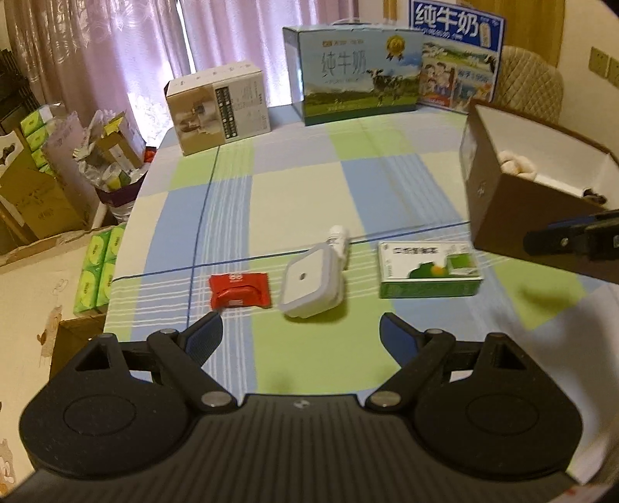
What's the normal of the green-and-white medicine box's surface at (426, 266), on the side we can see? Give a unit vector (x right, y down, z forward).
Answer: (-0.07, -0.64, -0.76)
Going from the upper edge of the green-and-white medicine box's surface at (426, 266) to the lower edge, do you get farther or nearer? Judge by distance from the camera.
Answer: Nearer.
